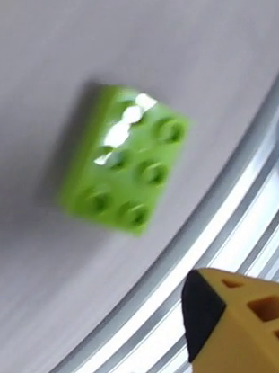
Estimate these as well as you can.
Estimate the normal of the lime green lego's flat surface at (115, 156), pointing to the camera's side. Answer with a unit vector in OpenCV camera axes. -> x=0.41, y=0.22, z=-0.88
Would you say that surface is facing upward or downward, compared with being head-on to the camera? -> down
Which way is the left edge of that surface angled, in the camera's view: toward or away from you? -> toward
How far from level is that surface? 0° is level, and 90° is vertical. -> 1 degree
